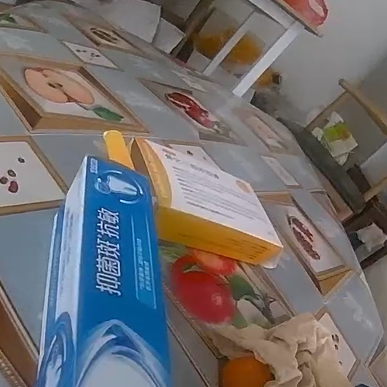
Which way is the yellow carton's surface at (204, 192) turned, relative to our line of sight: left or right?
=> Right.
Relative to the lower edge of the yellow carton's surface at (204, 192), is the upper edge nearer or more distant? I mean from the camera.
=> More distant.
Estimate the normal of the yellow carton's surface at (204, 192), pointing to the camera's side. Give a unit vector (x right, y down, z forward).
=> x=0.58, y=-0.68, z=-0.45
